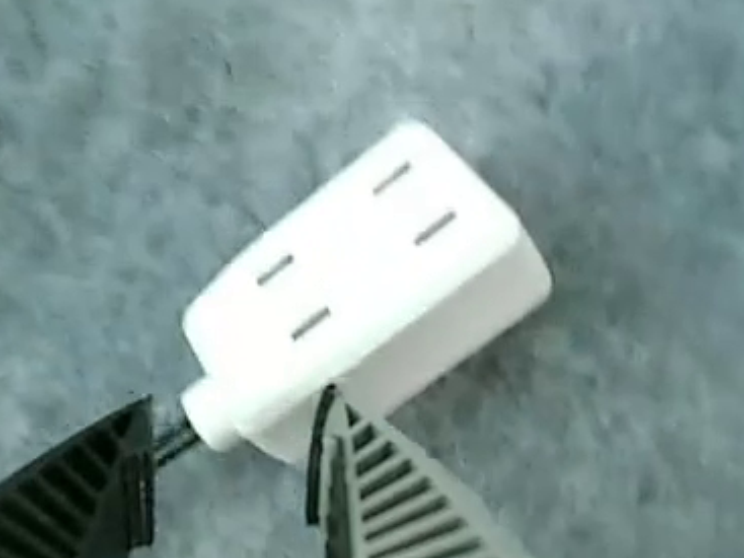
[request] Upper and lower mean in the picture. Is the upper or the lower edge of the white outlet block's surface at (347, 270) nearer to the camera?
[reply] Lower
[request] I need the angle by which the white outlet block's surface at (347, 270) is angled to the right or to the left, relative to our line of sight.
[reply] Left by 25 degrees
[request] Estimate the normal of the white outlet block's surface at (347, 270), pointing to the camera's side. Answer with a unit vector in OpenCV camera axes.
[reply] (-0.38, -0.28, -0.88)
